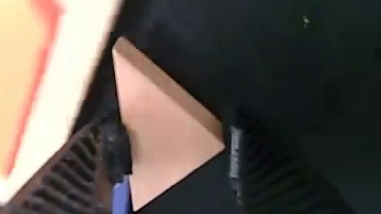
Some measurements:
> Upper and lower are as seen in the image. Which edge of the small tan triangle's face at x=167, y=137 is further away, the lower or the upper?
the lower edge
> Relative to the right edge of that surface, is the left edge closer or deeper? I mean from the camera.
deeper
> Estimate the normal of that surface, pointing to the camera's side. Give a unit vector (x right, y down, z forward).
x=-0.08, y=0.57, z=-0.82
